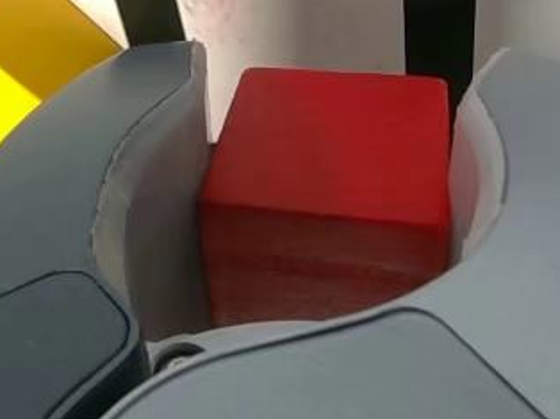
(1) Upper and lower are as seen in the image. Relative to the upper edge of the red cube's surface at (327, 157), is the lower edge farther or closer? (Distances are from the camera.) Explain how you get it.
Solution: Normal (right, down, forward): (-0.04, -0.68, -0.73)
Result: closer
